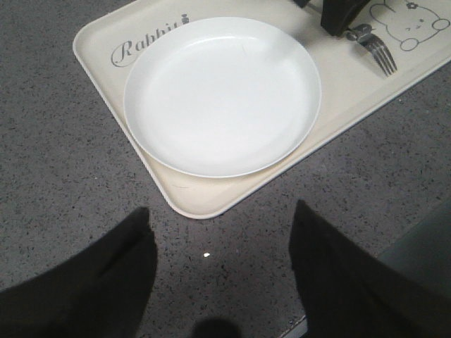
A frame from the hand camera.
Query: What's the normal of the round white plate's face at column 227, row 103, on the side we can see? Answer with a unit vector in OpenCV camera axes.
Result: (-0.08, -0.42, -0.91)
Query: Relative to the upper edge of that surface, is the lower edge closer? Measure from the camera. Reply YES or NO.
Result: YES
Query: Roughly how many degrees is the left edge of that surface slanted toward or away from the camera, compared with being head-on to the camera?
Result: away by 5°
